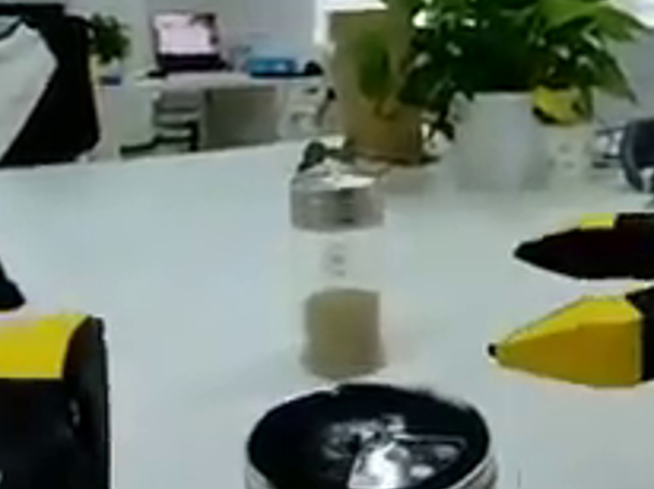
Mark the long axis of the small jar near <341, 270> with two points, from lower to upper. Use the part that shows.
<347, 379> and <336, 159>

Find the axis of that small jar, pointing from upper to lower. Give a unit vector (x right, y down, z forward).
x=0.04, y=0.95, z=0.32

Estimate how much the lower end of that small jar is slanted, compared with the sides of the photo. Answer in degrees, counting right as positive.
3

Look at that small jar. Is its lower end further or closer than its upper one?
Further.

